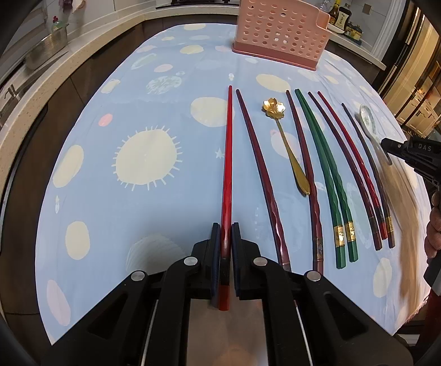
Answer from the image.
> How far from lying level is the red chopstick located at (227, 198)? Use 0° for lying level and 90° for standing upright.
2°
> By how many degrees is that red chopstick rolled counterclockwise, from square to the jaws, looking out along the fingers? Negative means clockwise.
-3
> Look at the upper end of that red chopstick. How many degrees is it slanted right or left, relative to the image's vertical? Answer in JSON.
{"direction": "right", "degrees": 2}
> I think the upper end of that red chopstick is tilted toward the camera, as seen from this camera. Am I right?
No
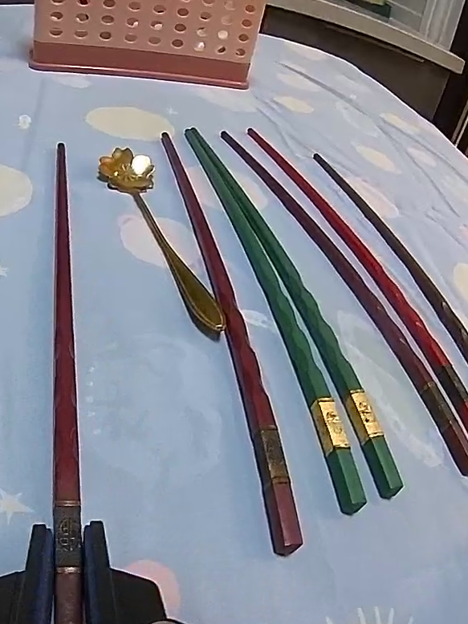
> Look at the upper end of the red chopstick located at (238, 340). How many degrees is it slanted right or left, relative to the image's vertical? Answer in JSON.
{"direction": "left", "degrees": 17}
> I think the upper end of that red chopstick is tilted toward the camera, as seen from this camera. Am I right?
No
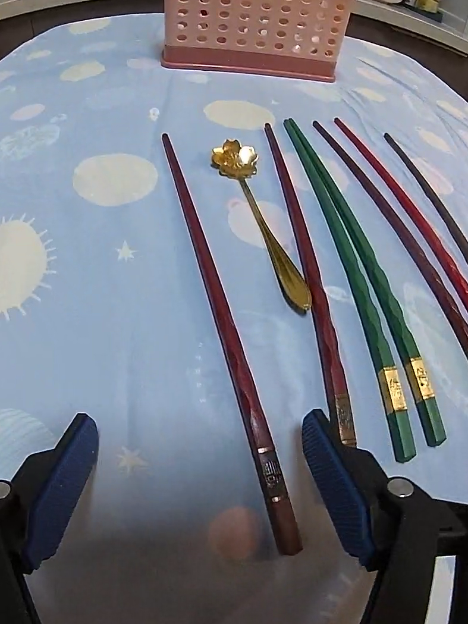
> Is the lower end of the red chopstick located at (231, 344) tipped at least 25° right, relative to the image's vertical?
No
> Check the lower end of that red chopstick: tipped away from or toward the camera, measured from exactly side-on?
Toward
